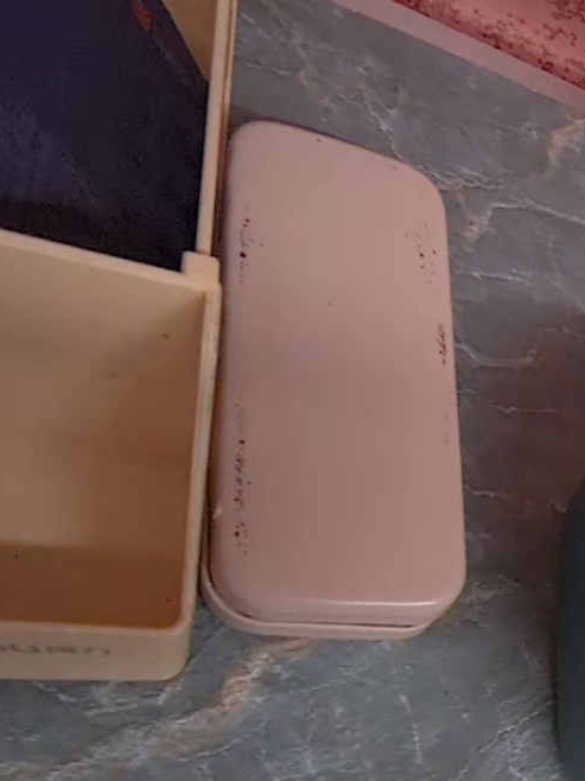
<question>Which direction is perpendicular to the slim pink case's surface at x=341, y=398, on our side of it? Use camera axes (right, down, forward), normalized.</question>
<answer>[0.15, -0.49, -0.86]</answer>
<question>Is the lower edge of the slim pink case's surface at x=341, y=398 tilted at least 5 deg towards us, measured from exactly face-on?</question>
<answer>yes</answer>
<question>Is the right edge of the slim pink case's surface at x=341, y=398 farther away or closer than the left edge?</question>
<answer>farther away</answer>
